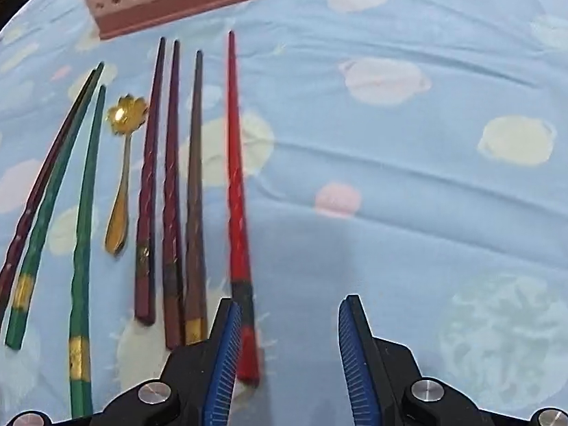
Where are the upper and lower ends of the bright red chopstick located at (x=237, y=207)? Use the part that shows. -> (x=230, y=30) and (x=250, y=384)
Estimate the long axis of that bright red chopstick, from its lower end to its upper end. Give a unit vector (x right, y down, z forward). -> [-0.11, -0.78, 0.61]
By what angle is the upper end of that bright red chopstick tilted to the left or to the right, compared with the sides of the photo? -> Left by 3 degrees.
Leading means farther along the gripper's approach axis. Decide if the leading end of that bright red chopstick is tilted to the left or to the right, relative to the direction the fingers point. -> Left.
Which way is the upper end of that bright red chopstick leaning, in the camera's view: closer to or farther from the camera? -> Farther.
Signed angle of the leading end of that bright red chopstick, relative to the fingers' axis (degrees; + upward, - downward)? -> 36
